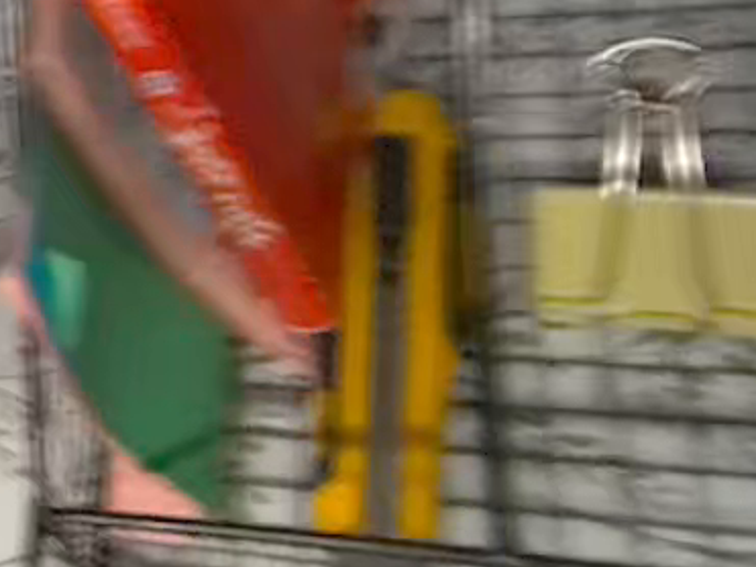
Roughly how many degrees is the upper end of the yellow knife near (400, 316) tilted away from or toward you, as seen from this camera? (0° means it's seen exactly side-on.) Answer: 33° away
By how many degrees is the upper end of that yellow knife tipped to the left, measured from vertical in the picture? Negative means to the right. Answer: -6
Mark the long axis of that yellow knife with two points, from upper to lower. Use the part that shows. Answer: (425, 90) and (375, 546)
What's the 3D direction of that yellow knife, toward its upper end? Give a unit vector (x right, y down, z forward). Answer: x=0.12, y=-0.83, z=0.55
